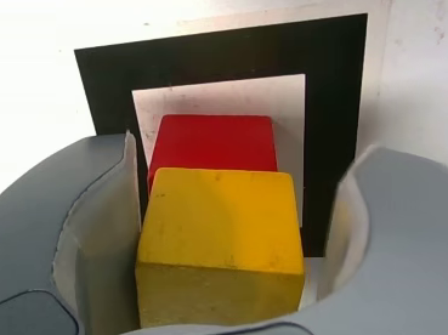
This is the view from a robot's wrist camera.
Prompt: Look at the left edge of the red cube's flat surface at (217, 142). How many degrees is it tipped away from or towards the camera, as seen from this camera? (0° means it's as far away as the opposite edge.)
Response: 1° towards.

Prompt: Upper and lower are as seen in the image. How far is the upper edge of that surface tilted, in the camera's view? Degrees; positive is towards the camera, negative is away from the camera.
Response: -56

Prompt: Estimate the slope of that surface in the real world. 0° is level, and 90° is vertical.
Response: 89°.

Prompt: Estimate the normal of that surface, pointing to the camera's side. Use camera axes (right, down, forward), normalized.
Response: [0.02, -0.80, -0.60]

